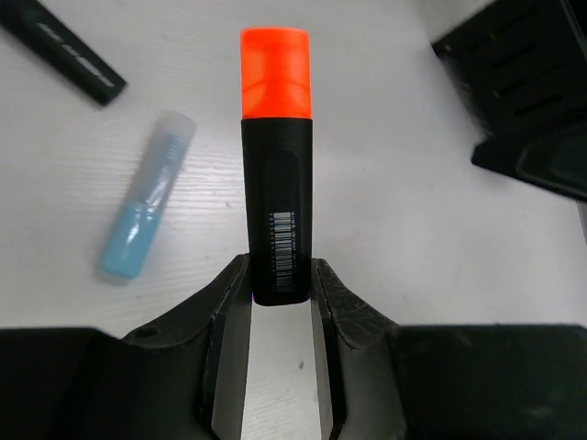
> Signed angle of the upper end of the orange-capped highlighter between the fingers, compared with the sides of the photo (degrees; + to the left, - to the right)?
1
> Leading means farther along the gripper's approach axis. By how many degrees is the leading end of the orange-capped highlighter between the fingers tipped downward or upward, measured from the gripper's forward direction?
49 degrees up
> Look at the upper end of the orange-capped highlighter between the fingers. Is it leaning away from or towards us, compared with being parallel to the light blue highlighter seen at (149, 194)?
towards
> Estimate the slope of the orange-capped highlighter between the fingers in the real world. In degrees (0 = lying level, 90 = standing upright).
18 degrees
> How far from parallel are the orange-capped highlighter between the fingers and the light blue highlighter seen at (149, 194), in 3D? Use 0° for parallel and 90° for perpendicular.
38 degrees
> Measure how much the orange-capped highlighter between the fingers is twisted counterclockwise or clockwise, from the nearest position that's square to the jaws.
0 degrees
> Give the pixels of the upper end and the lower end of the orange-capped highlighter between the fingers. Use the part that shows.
(277, 27) and (280, 304)
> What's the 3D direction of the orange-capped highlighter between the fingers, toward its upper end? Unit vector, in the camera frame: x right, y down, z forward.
[0.00, -0.99, -0.15]
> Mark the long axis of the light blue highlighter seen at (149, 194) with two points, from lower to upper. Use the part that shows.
(118, 277) and (180, 113)
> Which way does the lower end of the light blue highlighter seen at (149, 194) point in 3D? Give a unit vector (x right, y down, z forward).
[-0.13, 0.87, -0.47]
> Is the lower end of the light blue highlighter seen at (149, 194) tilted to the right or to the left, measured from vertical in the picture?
left
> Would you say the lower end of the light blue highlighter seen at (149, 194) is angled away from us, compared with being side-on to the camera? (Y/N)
N
